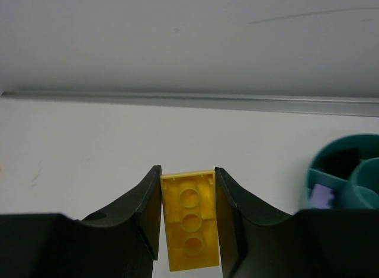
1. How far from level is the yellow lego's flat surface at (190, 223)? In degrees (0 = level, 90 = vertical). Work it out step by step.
Normal (right, down, forward): [0.09, -0.10, -0.99]
Up: [-0.28, -0.49, -0.83]
Result: 32 deg
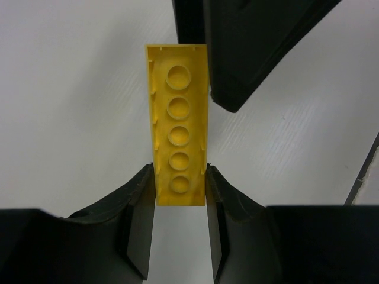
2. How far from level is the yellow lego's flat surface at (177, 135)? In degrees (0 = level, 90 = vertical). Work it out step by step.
Normal (right, down, forward): [0.04, 0.34, -0.94]
Up: [0.06, -0.06, -1.00]
Result: 23 deg
